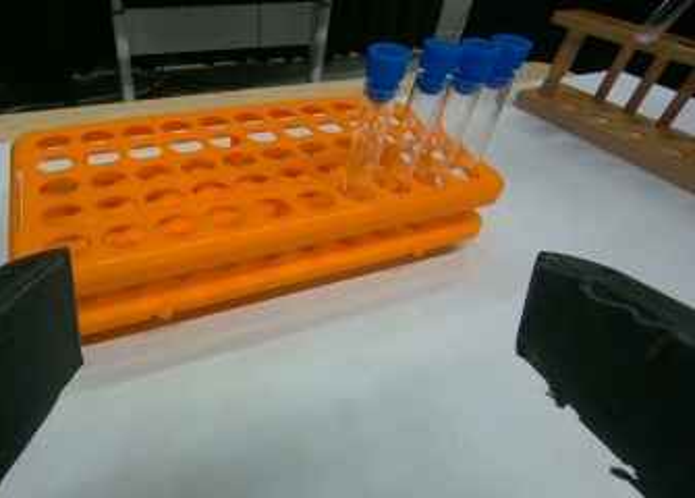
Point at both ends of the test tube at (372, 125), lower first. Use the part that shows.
(354, 199) and (391, 44)
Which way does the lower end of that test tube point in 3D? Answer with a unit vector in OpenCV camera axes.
[-0.18, 0.72, 0.67]
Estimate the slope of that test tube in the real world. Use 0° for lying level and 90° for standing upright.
88 degrees.
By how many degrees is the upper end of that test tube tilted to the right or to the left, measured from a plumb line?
0 degrees.
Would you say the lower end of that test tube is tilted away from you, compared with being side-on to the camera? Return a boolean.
True
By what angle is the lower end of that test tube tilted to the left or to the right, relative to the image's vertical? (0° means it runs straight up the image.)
Left by 13 degrees.
